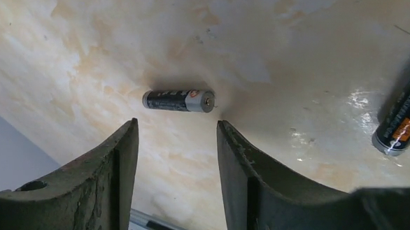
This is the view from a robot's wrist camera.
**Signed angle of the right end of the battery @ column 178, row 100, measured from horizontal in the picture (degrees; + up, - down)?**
-3

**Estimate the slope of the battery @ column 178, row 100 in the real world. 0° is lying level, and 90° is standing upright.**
2 degrees.

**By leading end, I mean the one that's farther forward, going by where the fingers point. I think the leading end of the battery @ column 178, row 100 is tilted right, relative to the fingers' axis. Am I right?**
No.

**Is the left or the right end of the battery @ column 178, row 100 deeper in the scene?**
Left.

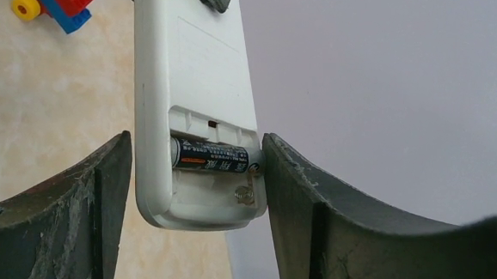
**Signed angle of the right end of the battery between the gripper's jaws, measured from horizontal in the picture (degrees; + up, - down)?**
-6

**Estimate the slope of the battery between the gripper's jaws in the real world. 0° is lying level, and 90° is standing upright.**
14 degrees.

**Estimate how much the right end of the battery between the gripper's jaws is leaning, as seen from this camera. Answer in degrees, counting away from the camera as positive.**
44

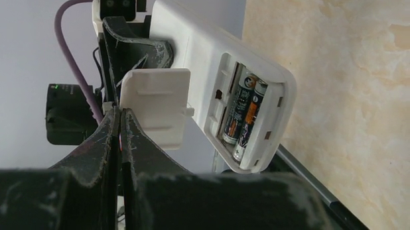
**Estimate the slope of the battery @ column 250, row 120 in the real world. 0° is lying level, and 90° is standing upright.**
6 degrees.

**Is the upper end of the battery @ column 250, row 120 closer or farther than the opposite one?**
Closer.

